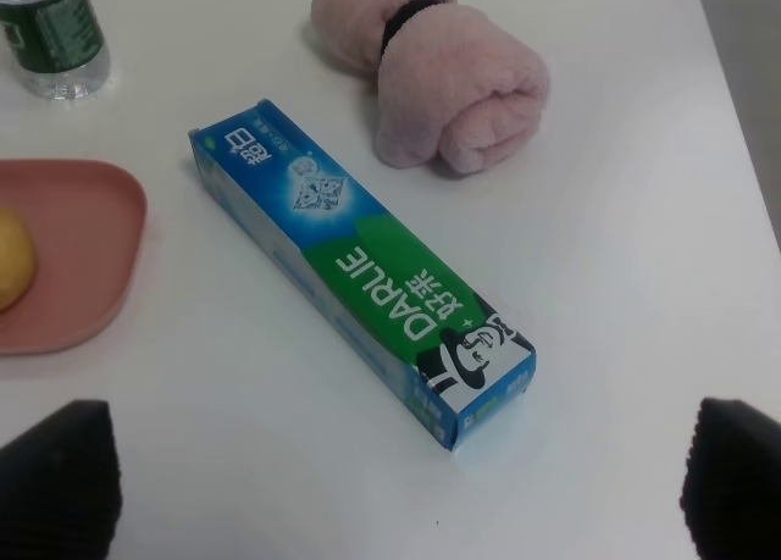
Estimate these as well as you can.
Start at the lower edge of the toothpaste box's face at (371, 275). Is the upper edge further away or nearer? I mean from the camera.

further away

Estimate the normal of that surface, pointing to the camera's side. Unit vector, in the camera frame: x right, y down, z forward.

[0.04, -0.56, -0.83]

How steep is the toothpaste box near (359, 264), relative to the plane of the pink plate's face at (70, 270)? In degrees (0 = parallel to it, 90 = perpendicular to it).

0°

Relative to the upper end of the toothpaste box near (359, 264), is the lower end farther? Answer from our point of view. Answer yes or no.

no

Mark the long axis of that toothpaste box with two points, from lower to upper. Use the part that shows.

(503, 412) and (210, 113)

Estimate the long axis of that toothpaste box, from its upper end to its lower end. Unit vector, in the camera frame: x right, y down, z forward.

[0.64, 0.65, -0.41]

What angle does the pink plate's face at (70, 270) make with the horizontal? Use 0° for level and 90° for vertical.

2°

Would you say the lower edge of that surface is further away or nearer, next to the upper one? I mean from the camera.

nearer

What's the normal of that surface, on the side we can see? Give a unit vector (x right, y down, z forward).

[0.04, -0.56, -0.83]

